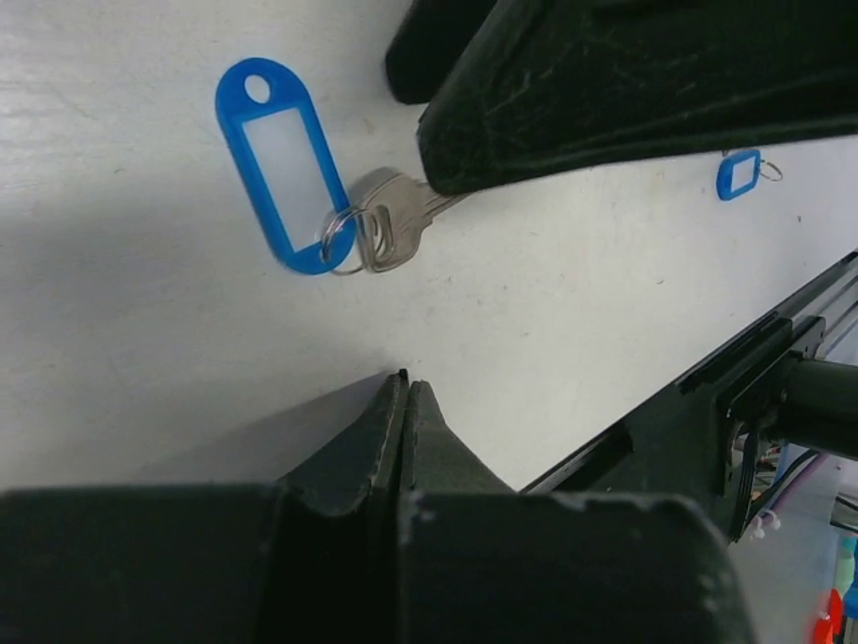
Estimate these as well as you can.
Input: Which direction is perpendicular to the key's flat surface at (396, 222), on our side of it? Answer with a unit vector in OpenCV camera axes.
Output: [0.65, 0.19, -0.74]
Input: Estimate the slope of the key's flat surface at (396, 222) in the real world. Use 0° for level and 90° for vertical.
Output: 3 deg.
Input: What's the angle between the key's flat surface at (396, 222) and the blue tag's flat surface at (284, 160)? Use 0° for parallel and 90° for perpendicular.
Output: 3 deg.
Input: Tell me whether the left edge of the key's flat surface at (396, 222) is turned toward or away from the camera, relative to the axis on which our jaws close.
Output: Toward the camera.
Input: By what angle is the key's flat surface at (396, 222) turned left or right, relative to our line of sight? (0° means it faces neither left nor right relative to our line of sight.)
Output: 37 deg right.
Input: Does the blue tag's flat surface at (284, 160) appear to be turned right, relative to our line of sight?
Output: Yep.
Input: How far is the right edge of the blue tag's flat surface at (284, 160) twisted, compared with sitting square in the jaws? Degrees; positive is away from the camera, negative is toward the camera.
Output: 41
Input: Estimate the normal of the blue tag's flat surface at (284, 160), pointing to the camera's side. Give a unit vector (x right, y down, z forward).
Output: [0.65, 0.13, -0.75]
